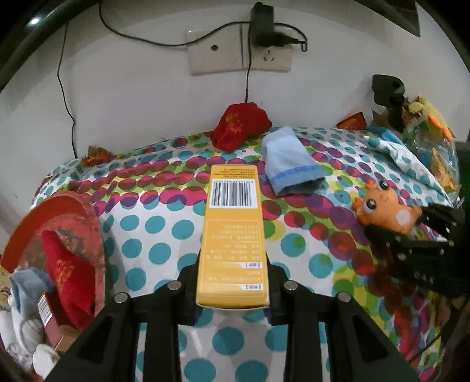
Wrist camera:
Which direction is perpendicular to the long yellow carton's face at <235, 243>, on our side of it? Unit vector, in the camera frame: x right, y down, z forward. (0.00, -0.67, -0.74)
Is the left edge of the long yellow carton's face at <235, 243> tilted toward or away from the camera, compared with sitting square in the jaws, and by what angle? 2 degrees away
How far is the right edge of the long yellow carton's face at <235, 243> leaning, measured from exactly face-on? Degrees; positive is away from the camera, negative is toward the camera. 0
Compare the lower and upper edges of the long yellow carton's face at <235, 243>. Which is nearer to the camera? lower
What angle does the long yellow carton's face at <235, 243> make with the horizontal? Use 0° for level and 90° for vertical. 3 degrees
